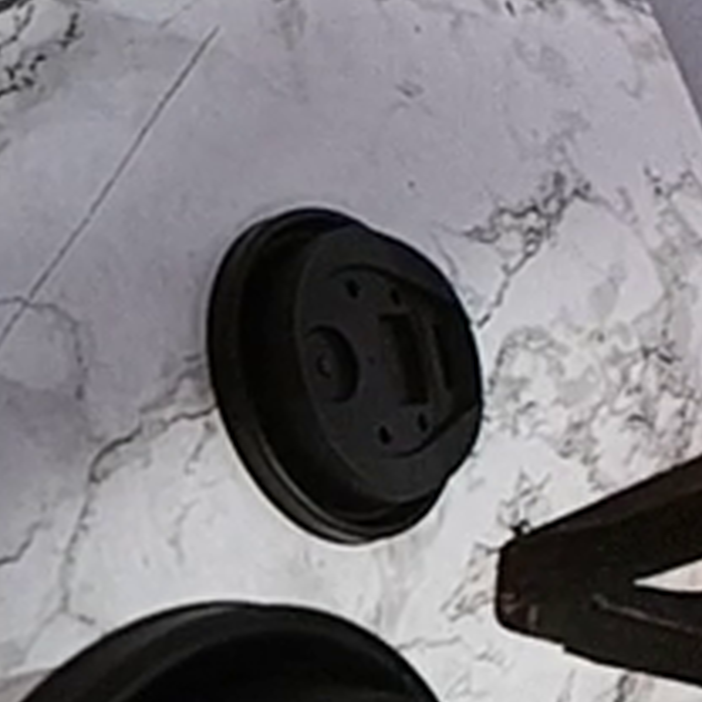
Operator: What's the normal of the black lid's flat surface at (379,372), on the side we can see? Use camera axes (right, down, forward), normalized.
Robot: [0.72, -0.25, -0.65]
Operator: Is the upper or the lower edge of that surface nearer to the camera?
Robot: the lower edge
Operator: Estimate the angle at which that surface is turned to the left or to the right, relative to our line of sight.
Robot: to the right by 49°
